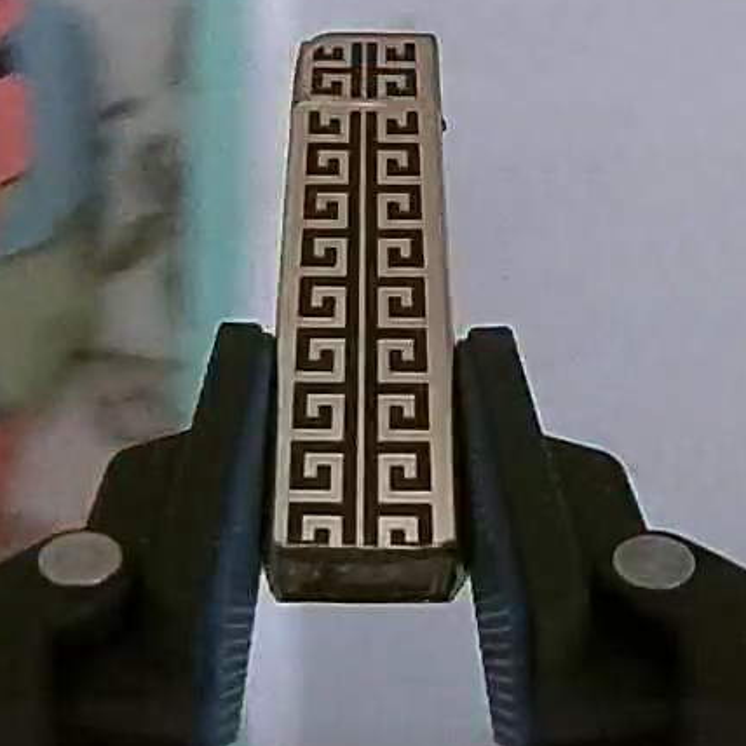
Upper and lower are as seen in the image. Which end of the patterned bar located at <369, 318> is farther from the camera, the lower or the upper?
upper

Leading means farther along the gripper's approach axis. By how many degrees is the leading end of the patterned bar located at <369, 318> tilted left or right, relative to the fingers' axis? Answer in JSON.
{"direction": "right", "degrees": 2}

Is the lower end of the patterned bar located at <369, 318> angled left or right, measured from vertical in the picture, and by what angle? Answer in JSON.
{"direction": "left", "degrees": 1}

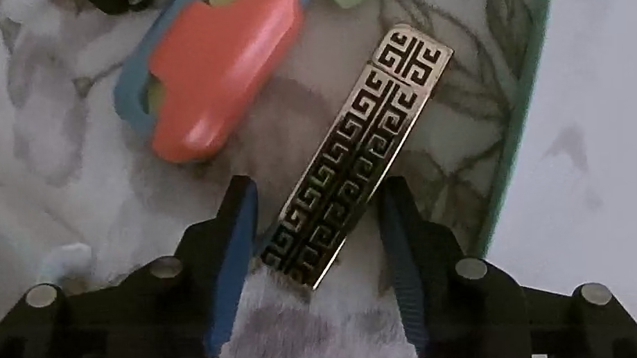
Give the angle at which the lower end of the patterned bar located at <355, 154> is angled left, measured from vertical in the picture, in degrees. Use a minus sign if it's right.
30

